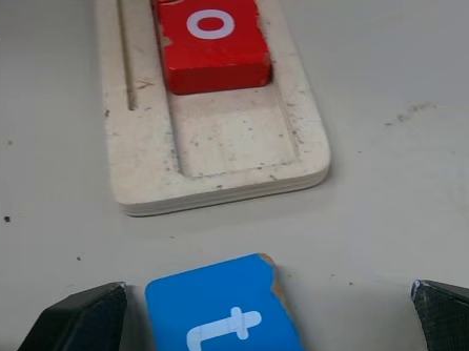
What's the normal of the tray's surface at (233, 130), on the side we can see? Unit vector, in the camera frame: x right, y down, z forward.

x=0.07, y=-0.58, z=-0.81

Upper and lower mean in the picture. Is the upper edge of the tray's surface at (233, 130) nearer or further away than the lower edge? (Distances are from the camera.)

Further away

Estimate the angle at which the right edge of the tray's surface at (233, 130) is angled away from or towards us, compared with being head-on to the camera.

Away from us by 6°

